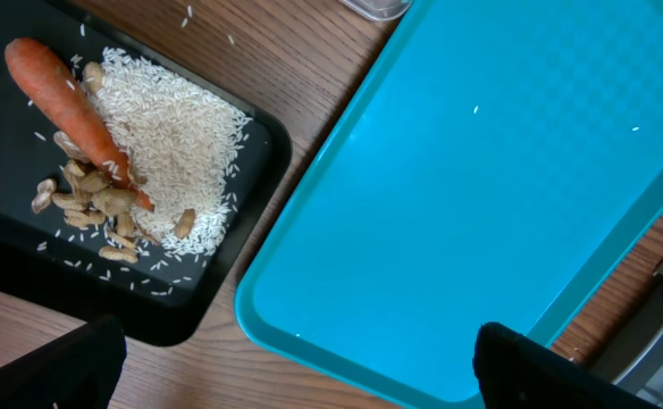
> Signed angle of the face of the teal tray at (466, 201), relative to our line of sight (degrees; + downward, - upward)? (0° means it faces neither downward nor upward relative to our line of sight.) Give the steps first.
Normal (right, down, forward): x=0.23, y=0.29, z=-0.93
Result: 20
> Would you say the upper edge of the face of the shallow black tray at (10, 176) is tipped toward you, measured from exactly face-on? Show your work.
Normal (right, down, forward): x=0.21, y=0.29, z=-0.93
Result: Yep.
